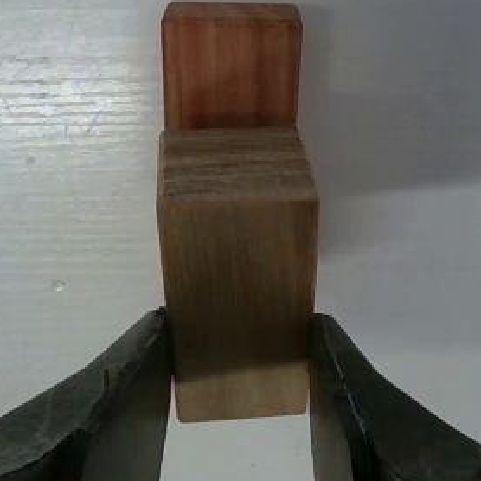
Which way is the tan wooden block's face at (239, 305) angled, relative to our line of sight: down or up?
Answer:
down
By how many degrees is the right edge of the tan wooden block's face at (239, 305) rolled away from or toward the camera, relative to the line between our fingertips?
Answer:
away by 4°
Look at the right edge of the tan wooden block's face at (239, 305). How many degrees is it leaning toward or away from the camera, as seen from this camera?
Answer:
away by 2°
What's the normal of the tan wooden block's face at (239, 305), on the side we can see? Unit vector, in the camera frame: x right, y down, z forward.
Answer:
[0.02, 0.50, -0.87]
